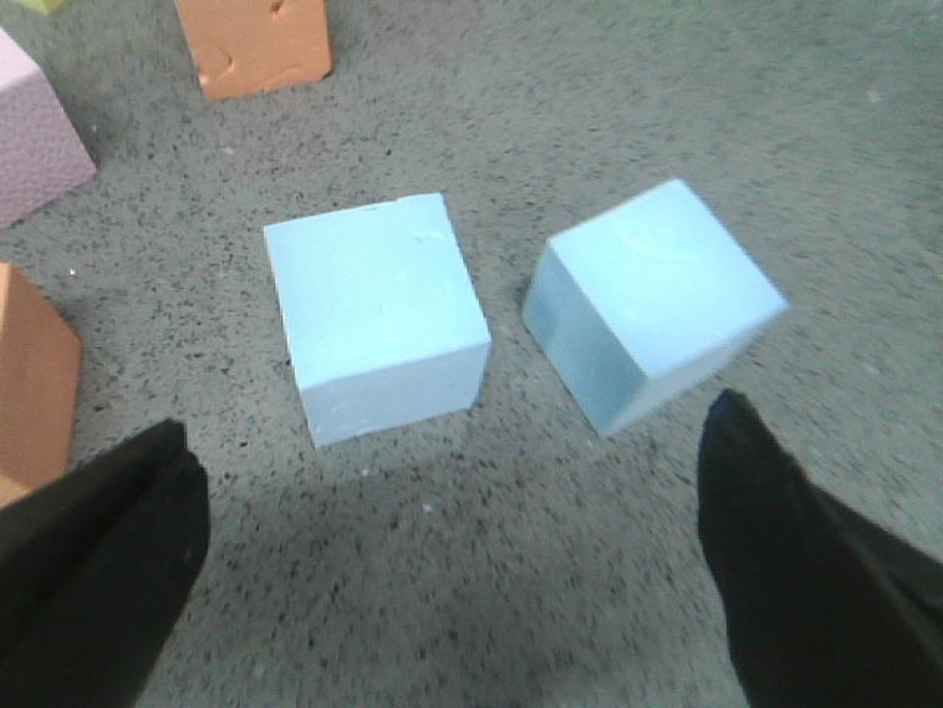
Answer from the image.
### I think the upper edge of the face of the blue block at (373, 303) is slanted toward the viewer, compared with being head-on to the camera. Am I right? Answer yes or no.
no

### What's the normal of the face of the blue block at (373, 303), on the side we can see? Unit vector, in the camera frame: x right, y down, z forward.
x=0.11, y=-0.42, z=-0.90

